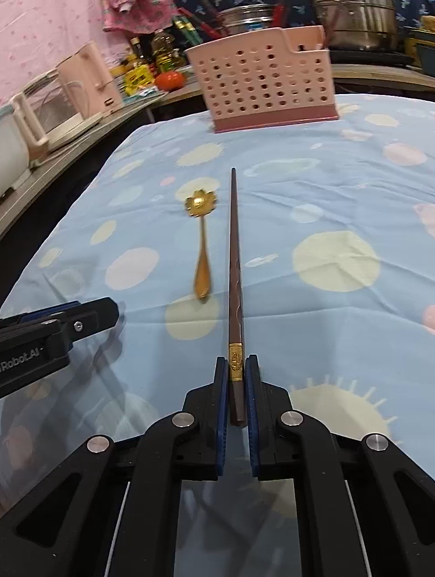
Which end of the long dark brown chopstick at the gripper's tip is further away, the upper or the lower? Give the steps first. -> Ends: upper (x=233, y=167); lower (x=238, y=426)
Axis, lower to upper (right, down, forward): x=0.03, y=-0.74, z=0.67
Result: the upper end
